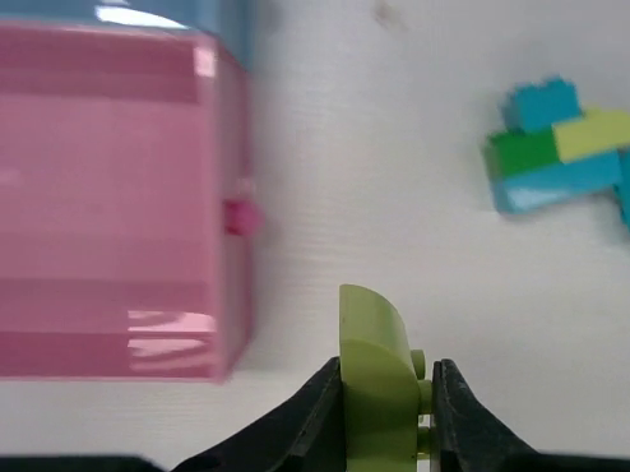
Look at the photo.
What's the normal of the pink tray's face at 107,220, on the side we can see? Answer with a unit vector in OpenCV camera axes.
[-0.08, 0.07, -0.99]
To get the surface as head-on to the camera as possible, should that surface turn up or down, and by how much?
turn it 4° up
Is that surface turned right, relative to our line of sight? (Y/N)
N
